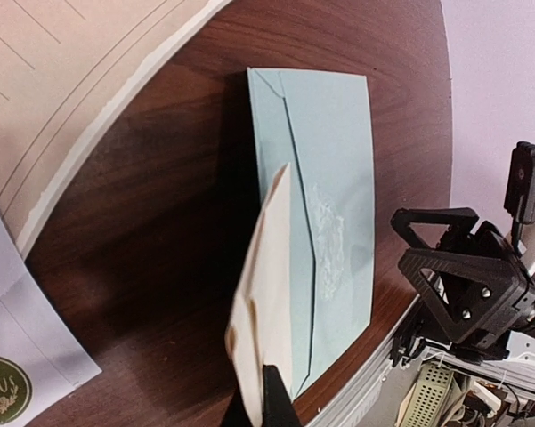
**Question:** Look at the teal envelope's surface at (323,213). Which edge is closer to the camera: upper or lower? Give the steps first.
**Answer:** Normal (right, down, forward): [0.71, 0.15, -0.69]
Result: upper

